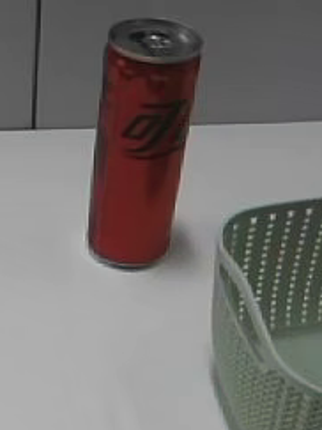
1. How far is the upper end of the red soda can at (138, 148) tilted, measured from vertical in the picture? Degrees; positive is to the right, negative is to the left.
7
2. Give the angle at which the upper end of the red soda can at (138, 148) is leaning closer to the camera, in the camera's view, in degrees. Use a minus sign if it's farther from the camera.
23
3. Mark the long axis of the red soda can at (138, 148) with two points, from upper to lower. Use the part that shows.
(154, 18) and (124, 268)
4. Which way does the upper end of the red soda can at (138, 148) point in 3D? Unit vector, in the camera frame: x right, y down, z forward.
x=0.12, y=-0.89, z=-0.45
